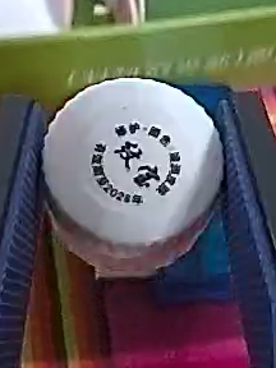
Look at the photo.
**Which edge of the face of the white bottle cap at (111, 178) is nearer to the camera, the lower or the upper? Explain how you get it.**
Normal (right, down, forward): (0.03, -0.22, -0.97)
Result: The lower edge

